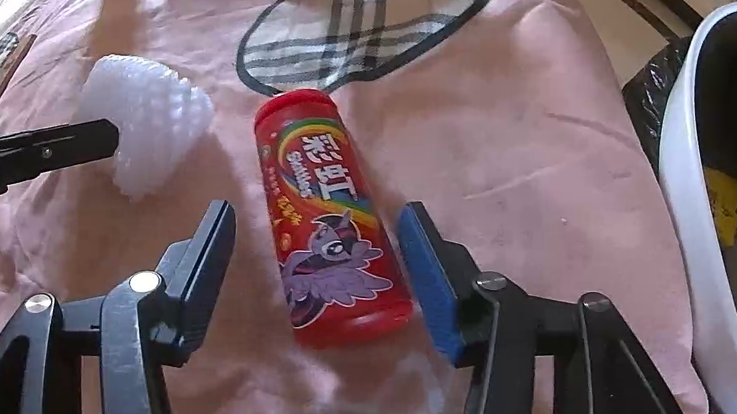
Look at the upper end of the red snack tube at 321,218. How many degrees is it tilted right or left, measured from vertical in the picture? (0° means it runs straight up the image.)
Left by 16 deg.
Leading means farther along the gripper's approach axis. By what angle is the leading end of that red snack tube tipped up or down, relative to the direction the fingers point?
Up by 34 deg.
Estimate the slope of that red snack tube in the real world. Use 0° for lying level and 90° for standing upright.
4 deg.
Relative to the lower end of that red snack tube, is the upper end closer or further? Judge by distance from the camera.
Further.
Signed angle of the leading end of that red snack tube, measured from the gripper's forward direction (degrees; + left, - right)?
17
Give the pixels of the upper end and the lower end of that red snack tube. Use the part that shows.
285,93 and 358,342
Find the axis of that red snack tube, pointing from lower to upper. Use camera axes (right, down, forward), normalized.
[-0.32, -0.86, 0.40]
